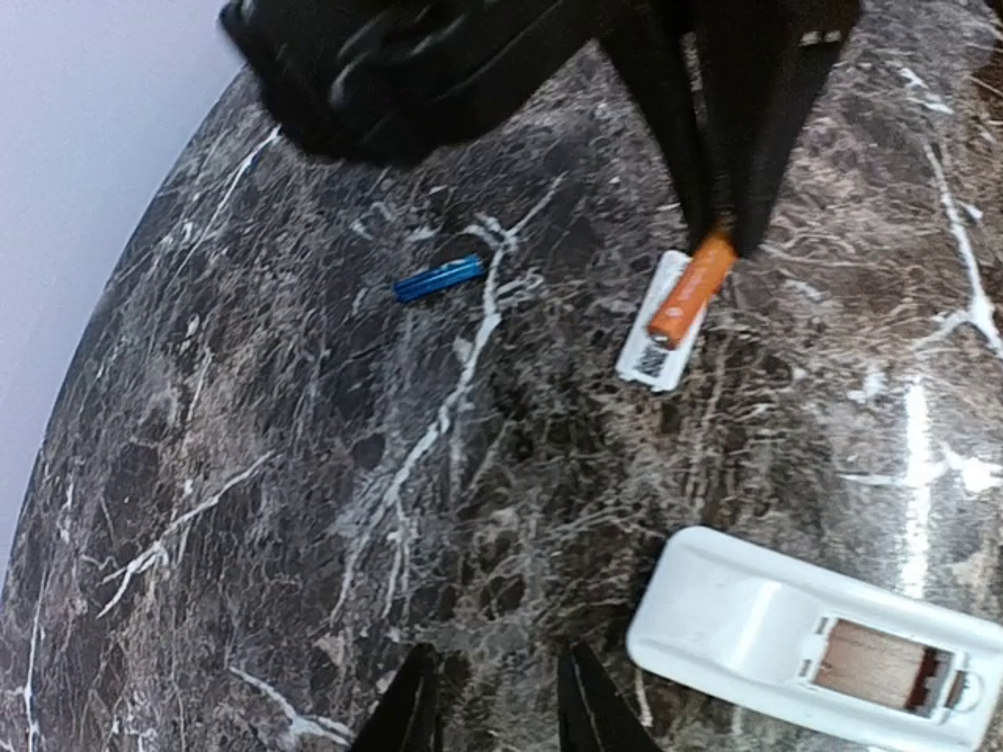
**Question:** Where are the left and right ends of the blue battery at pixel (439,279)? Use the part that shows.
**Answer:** (395,295) and (482,263)

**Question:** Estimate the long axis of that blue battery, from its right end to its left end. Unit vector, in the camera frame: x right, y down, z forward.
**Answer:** [-0.94, 0.29, 0.20]

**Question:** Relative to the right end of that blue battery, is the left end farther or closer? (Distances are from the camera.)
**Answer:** Farther

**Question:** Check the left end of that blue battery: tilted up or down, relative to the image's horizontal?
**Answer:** Down

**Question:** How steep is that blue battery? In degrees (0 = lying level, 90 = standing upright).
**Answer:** 0°

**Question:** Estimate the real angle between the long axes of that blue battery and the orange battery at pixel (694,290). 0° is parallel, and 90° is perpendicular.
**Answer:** 41°

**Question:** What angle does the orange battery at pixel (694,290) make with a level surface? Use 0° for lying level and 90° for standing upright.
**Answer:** 3°

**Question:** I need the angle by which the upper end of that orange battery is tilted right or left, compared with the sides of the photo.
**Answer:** Right by 33°

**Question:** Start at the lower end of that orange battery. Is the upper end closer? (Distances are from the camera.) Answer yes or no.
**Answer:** No

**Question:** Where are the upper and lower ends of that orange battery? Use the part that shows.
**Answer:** (729,236) and (658,342)

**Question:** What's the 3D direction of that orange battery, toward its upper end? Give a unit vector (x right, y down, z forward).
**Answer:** [0.61, -0.76, 0.21]

